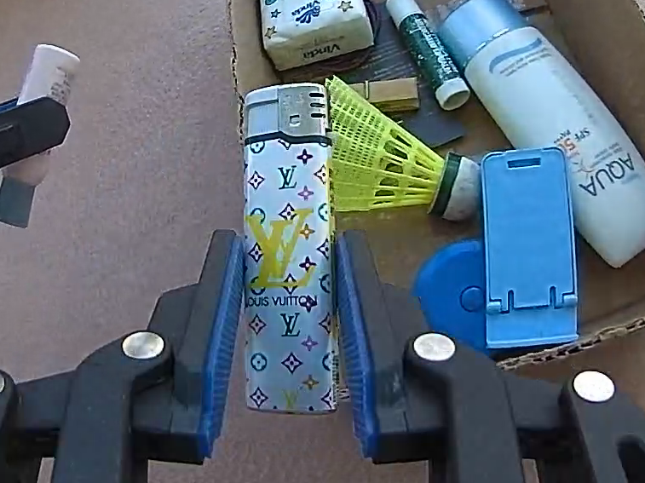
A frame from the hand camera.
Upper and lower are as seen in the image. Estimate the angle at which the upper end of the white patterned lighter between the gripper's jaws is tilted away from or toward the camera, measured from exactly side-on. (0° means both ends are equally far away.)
7° away
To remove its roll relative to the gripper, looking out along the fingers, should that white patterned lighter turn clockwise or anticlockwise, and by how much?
turn it 1° clockwise
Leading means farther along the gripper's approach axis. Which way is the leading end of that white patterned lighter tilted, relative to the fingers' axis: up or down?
up
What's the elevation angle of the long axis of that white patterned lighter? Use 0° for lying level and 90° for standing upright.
9°
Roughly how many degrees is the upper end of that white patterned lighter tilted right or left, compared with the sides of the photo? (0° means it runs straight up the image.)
0°
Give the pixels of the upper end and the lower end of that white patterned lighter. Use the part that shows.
(x=286, y=84) and (x=289, y=413)
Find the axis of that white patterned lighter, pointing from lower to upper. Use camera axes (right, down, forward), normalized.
x=-0.02, y=-0.99, z=0.13
